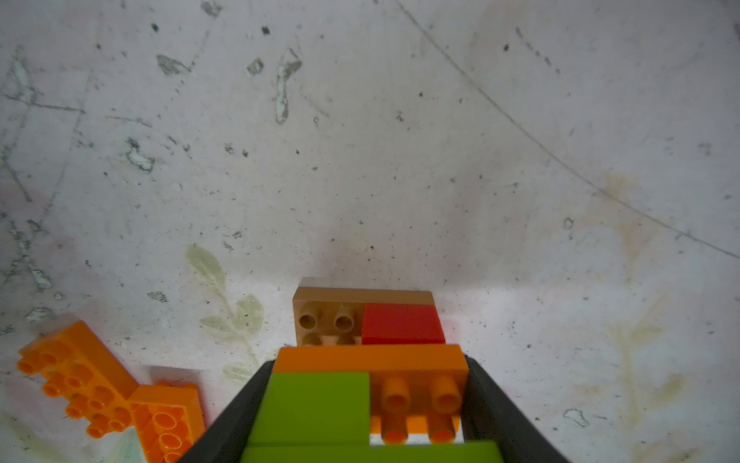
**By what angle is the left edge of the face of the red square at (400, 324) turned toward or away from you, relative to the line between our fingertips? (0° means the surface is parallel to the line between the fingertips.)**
0°

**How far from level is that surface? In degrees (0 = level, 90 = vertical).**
88°

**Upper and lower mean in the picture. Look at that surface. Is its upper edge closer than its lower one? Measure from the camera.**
No

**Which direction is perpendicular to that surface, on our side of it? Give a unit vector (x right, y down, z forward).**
(0.01, -0.91, -0.41)

